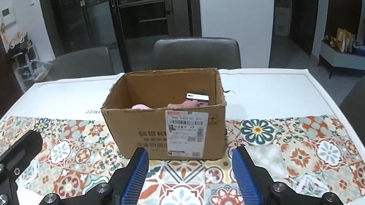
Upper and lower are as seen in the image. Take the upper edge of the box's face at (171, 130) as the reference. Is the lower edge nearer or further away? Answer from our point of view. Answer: Further away.
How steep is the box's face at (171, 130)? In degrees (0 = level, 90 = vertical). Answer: 90°.
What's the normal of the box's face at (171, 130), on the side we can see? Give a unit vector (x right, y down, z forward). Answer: [-0.07, 0.61, -0.79]
